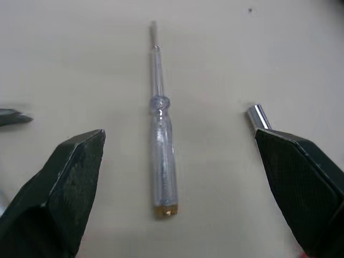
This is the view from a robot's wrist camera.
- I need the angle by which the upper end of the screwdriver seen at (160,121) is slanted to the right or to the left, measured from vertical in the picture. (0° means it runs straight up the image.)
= 4 degrees to the left
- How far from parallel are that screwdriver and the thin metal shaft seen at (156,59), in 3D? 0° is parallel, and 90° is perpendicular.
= 0 degrees
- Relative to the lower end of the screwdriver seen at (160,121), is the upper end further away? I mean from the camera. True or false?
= true
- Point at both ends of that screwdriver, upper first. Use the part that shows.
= (153,21) and (168,217)
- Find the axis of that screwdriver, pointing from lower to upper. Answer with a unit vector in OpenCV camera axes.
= [-0.09, -0.94, 0.34]
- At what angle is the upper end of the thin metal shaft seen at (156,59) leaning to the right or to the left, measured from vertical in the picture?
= 4 degrees to the left
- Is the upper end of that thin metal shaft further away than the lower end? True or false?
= true
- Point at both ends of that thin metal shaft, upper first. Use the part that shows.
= (153,21) and (158,95)
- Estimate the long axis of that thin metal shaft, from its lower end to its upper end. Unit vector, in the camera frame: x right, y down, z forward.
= [-0.09, -0.94, 0.34]
